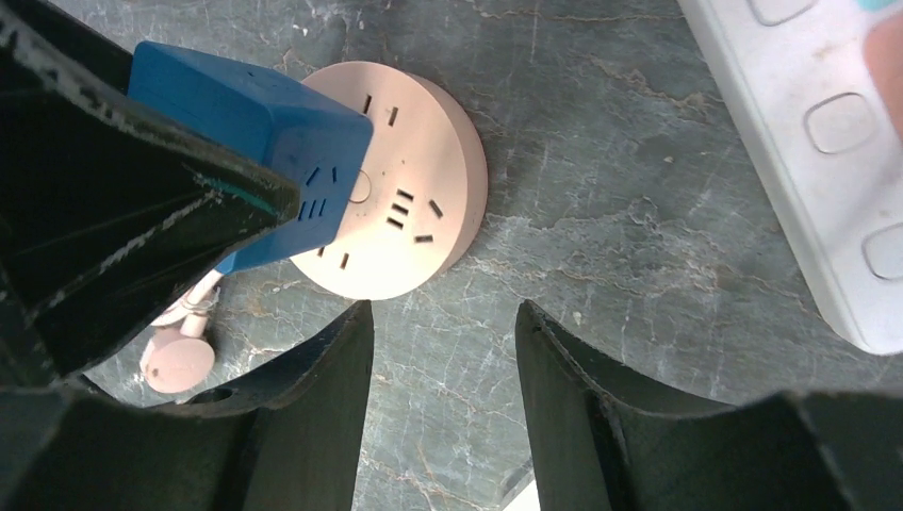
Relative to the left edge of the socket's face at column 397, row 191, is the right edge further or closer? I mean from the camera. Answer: closer
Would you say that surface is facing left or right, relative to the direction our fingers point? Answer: left
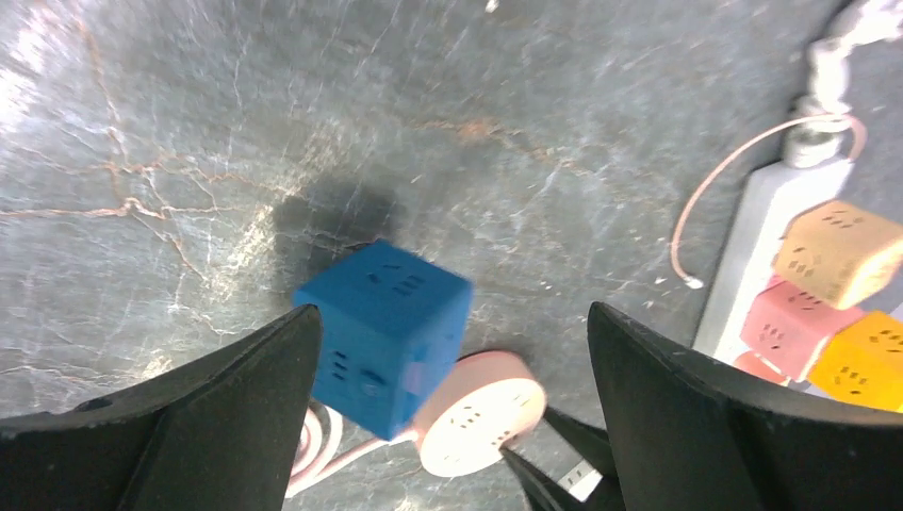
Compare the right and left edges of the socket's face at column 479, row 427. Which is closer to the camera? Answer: left
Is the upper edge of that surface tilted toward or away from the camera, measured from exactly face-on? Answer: toward
